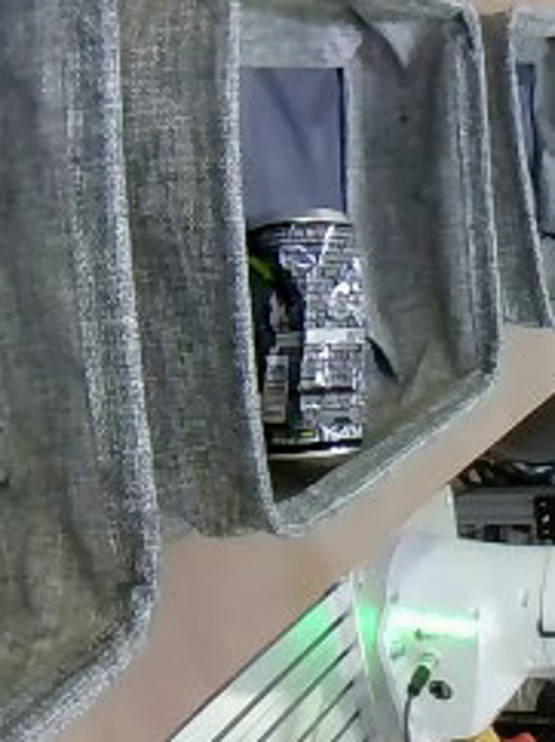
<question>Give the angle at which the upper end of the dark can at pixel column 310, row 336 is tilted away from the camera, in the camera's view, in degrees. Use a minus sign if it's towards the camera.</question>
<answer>2</answer>
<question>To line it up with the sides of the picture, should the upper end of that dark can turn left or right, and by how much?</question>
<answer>Turn it right by 3 degrees</answer>
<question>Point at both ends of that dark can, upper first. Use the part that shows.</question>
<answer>column 306, row 213 and column 317, row 459</answer>
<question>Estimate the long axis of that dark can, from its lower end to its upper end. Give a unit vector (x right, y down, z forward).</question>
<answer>x=-0.06, y=-1.00, z=0.00</answer>
